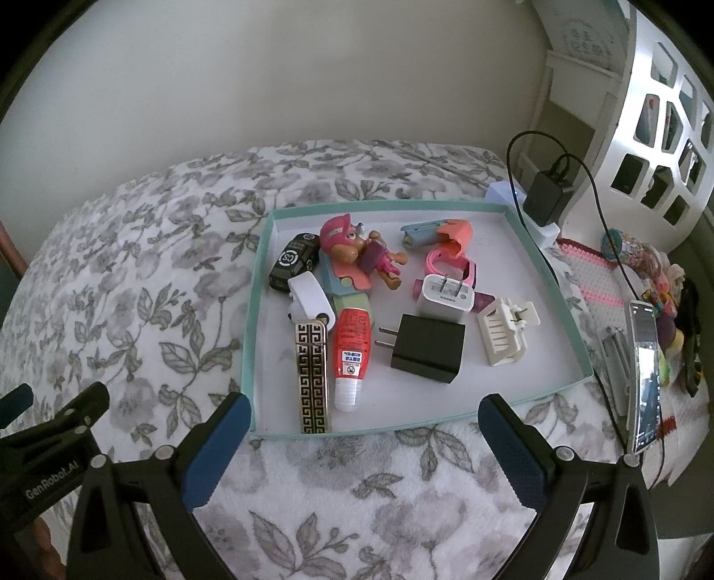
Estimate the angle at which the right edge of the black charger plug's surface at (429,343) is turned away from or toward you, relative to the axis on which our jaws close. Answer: 6° toward
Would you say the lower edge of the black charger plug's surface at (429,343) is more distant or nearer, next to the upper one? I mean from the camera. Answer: nearer
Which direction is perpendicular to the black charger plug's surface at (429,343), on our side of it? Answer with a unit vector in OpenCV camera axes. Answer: [-0.12, -0.58, -0.81]
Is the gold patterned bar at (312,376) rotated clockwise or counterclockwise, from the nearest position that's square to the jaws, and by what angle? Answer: 2° CCW
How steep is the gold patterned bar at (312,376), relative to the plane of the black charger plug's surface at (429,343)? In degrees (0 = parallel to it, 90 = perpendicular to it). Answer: 31°
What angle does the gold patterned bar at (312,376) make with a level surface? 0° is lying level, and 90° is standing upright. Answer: 31°
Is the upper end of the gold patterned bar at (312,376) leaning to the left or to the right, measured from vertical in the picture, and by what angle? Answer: 3° left
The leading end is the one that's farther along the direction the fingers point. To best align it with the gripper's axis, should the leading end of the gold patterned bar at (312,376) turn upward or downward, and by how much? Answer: turn it 75° down
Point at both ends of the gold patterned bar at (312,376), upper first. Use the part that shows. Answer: (310,320) and (316,433)
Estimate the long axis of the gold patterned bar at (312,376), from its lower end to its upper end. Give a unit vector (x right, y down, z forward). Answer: [-0.02, -1.00, 0.09]
